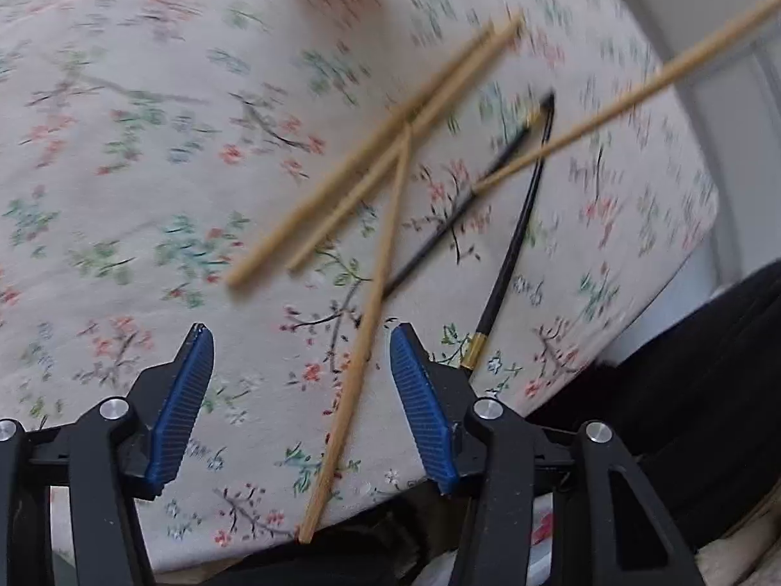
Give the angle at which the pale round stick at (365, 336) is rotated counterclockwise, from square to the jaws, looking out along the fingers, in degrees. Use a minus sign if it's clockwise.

-15

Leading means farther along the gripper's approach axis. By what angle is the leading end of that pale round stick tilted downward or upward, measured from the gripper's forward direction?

67° up

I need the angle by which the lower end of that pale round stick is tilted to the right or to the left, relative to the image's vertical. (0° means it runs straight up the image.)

14° left

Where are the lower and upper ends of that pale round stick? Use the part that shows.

(303, 542) and (409, 124)

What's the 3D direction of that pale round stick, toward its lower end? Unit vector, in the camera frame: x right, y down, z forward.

x=-0.22, y=0.97, z=-0.04

